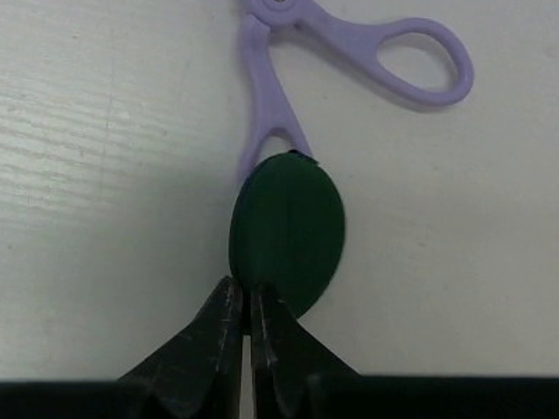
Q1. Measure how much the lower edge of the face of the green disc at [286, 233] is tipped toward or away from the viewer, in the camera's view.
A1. 5° away

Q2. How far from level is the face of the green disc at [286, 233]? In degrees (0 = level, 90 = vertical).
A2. 10°

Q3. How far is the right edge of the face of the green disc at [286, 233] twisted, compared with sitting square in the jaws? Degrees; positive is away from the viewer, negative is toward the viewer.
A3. 24

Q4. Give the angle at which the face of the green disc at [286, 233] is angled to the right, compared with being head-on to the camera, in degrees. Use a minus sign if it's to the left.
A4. 27

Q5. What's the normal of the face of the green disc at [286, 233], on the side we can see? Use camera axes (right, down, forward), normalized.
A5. x=0.44, y=0.04, z=-0.90

